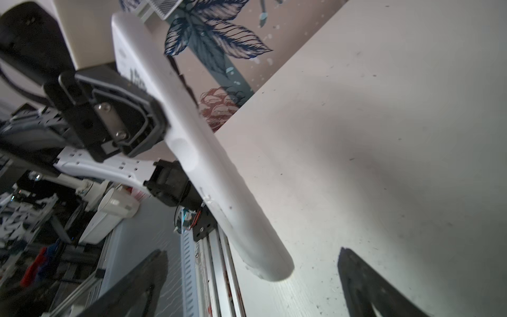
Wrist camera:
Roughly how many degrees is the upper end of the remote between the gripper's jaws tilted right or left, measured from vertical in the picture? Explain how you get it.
Ends: upper (114, 13); lower (282, 283)
Result: 32° left
